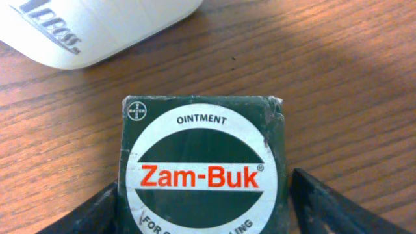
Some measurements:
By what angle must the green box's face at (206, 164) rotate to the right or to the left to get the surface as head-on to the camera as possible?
turn it to the right by 2°
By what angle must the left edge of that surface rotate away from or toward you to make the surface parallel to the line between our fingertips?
turn it toward me by 2°
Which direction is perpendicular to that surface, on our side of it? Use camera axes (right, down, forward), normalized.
x=-0.03, y=-0.15, z=-0.99
